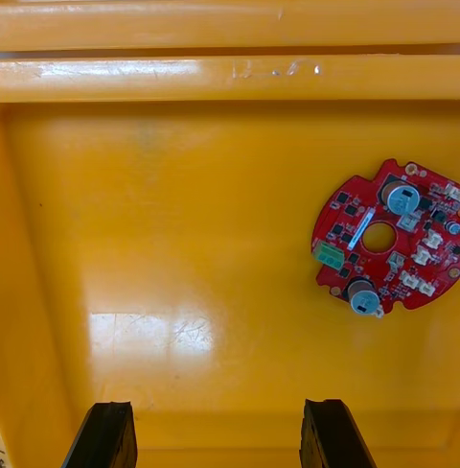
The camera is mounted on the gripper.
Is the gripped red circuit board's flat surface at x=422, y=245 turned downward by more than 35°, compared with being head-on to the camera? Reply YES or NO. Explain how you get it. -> Normal (right, down, forward): (-0.15, 0.32, -0.93)
Result: NO
